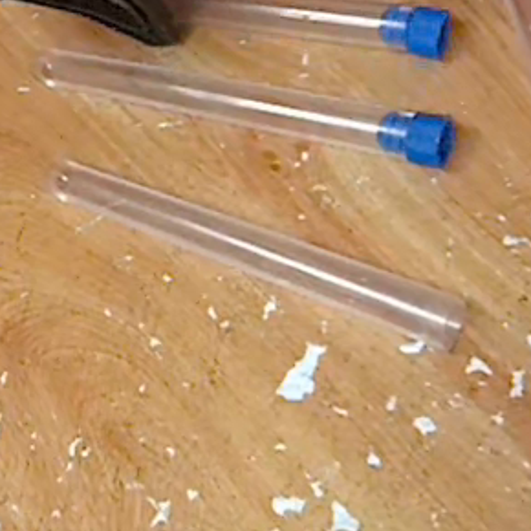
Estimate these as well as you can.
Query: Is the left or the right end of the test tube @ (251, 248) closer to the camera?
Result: the right end
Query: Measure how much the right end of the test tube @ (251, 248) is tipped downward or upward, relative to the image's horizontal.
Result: 20 deg downward
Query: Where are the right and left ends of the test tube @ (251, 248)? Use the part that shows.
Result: (463, 328) and (56, 176)
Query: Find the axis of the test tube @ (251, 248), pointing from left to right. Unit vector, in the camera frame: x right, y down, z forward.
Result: x=0.83, y=0.30, z=-0.47
